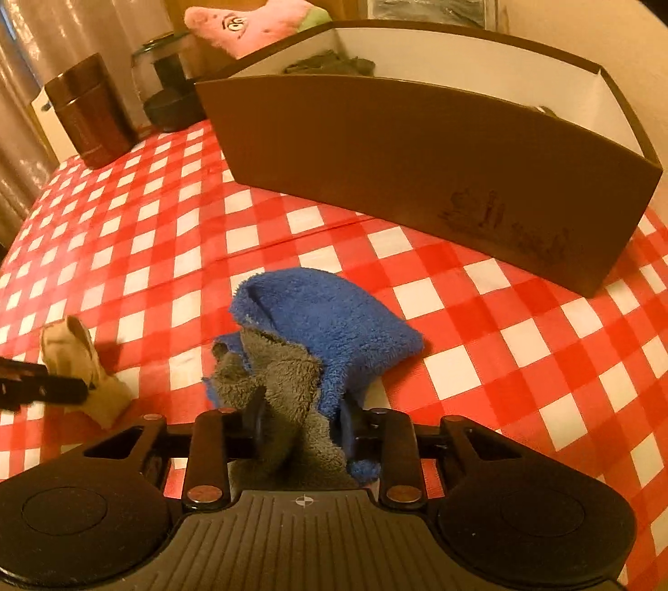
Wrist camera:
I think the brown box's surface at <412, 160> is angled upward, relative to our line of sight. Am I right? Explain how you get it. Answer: Normal (right, down, forward): (-0.50, 0.75, -0.44)
Result: No.
